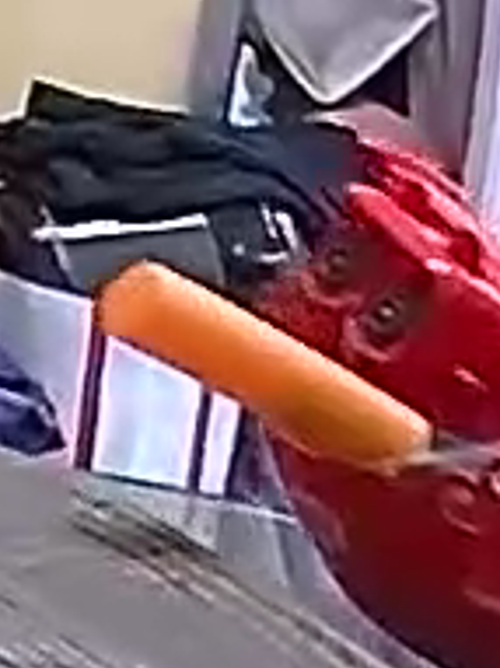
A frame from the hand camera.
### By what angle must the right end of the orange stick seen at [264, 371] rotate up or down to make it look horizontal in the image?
turn it up by 29°

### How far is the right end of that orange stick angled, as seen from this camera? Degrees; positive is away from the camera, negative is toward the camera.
29

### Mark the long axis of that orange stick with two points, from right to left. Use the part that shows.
[425, 465] and [99, 285]

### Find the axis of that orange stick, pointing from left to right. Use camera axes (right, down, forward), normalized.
(0.80, 0.38, 0.47)

